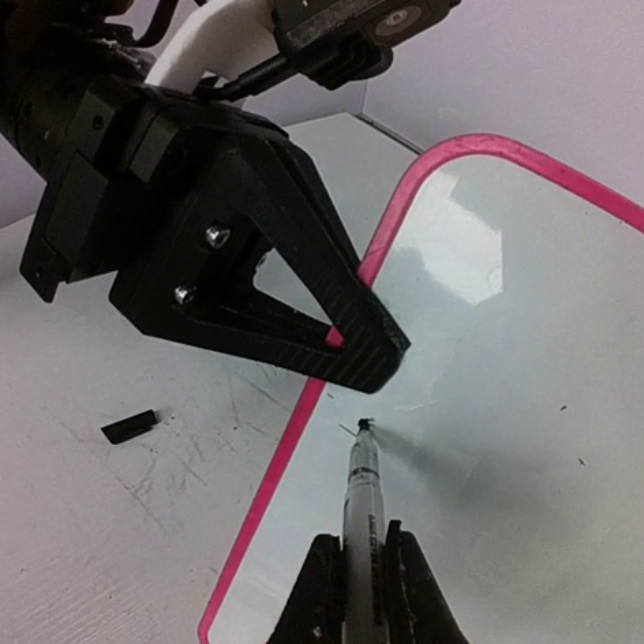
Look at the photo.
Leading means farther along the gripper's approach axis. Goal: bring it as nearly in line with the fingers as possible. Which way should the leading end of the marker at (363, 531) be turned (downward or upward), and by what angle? Turn it 13 degrees up
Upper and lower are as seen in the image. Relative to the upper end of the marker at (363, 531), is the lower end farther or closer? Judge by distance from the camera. Closer
